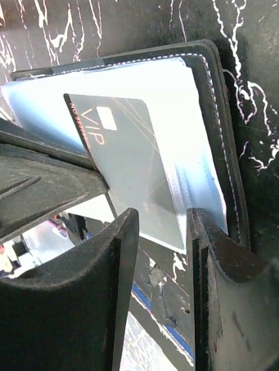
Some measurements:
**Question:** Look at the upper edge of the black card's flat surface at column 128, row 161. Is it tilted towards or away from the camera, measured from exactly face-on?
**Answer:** towards

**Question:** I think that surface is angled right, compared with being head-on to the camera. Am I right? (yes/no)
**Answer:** no

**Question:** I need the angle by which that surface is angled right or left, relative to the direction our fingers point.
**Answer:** 38 deg left

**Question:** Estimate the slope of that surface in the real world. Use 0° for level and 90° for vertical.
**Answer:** 12 deg

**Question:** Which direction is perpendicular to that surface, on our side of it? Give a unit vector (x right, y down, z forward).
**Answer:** [-0.66, 0.55, -0.51]

